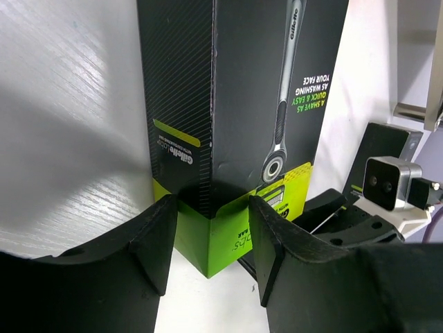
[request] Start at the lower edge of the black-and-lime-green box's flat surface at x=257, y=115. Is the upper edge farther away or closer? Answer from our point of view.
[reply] closer
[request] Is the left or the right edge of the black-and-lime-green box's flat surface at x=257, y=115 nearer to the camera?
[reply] left
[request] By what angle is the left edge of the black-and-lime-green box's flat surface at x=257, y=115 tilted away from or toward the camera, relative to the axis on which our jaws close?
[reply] toward by 43 degrees
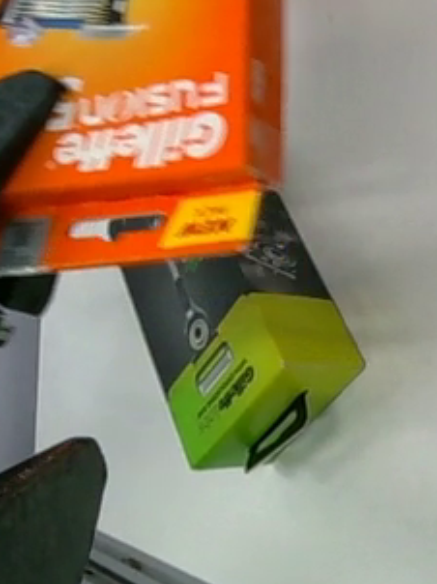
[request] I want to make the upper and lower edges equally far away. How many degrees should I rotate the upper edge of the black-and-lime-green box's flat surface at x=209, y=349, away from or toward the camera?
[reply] turn it toward the camera by 3 degrees
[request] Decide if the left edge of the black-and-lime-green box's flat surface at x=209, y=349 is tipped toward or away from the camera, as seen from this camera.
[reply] away
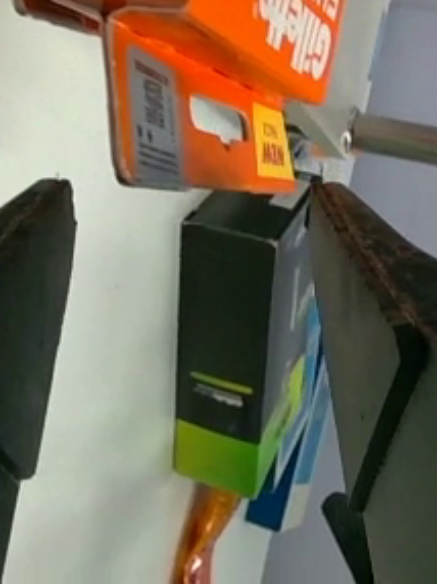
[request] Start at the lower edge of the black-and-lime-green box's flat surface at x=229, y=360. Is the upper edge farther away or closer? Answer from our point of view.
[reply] closer
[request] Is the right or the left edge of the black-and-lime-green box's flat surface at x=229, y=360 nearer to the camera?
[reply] right
